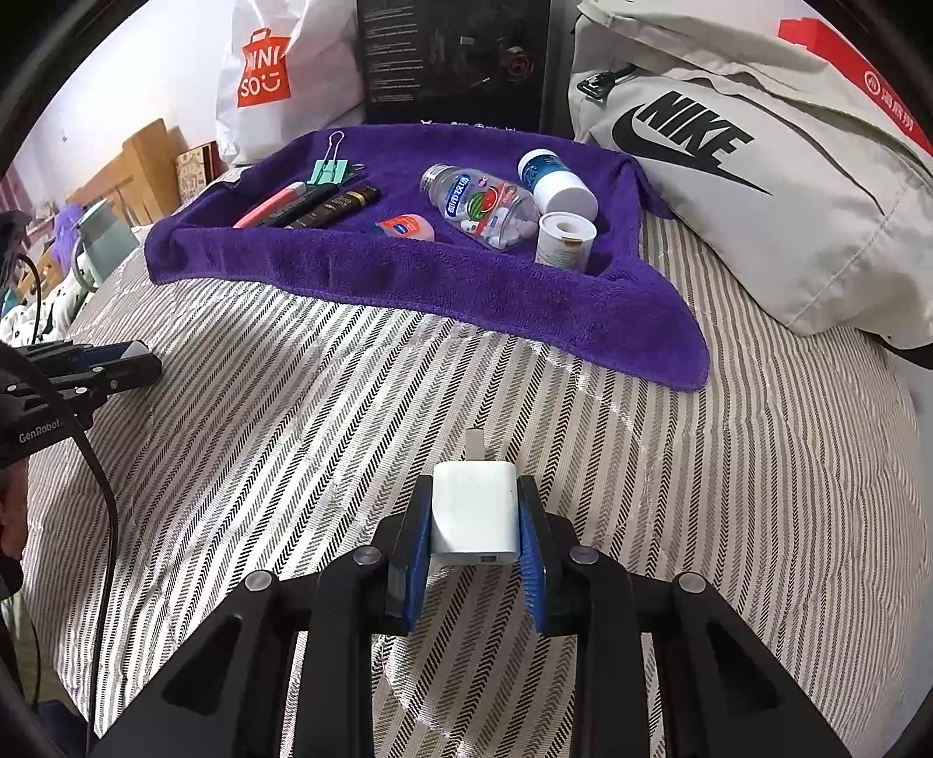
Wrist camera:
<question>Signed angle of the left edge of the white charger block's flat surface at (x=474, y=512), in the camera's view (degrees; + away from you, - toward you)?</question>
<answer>4</answer>
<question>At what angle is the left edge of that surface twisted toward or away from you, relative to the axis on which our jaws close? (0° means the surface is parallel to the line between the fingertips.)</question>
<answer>away from me by 4 degrees</answer>
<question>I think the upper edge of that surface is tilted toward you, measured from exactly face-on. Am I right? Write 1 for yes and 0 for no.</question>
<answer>0</answer>
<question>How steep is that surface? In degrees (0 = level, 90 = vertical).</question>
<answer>4 degrees</answer>
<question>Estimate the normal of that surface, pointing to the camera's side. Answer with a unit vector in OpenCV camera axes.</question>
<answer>x=-0.08, y=-0.57, z=-0.82</answer>
